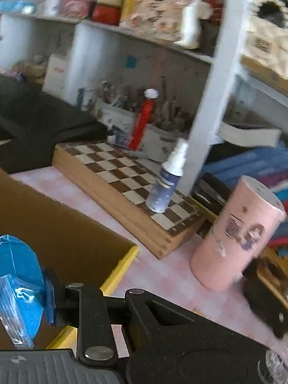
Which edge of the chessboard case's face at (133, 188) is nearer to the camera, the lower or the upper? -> The lower edge
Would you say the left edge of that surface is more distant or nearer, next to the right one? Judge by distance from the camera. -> Nearer
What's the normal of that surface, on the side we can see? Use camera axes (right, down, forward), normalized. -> [0.38, -0.81, -0.45]
